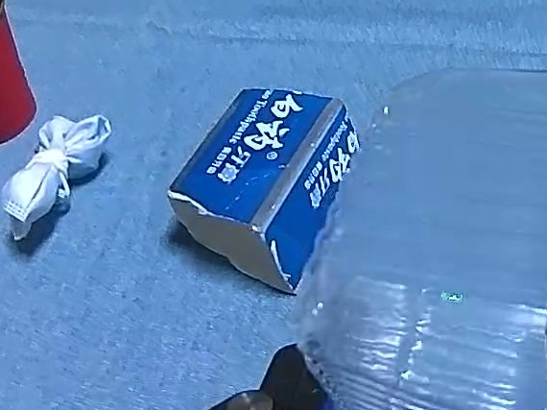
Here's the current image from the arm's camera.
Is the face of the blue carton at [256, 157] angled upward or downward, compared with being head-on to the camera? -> Up.
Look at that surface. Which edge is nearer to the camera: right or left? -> Right.
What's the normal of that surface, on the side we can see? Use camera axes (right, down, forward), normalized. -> x=-0.20, y=-0.65, z=-0.73
